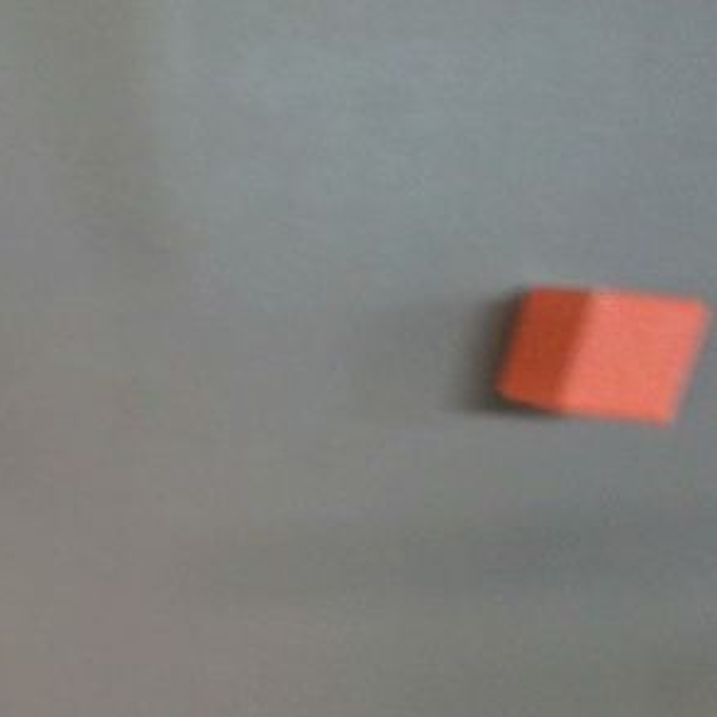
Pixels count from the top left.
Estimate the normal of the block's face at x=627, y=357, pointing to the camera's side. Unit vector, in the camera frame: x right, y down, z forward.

(0.39, 0.11, -0.91)

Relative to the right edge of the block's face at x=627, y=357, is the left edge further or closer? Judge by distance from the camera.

Closer

